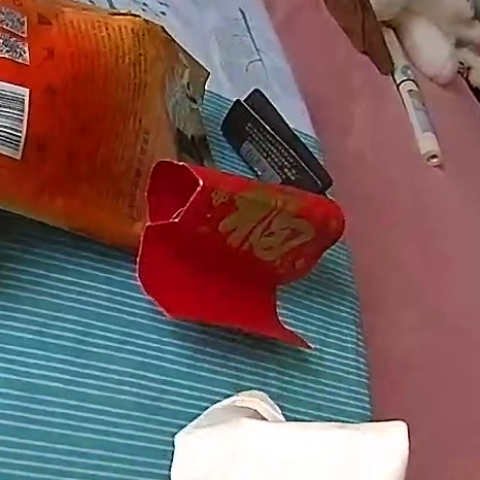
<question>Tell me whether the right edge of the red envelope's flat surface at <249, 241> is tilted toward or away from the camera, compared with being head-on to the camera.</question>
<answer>Away.</answer>
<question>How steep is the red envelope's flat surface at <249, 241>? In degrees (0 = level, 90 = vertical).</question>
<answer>70°.</answer>
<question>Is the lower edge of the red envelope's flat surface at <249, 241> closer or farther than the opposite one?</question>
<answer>Farther.</answer>
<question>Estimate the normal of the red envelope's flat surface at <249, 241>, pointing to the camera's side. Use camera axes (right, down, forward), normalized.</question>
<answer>[0.46, 0.65, -0.60]</answer>
